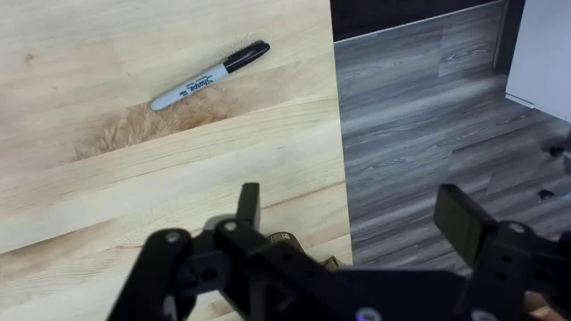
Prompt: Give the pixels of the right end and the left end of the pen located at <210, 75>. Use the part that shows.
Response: <269, 44> and <150, 108>

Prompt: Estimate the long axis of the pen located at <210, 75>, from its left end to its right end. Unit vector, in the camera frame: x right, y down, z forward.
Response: x=0.88, y=-0.48, z=0.00

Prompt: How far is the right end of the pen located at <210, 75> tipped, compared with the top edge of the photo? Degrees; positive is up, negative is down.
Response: 28

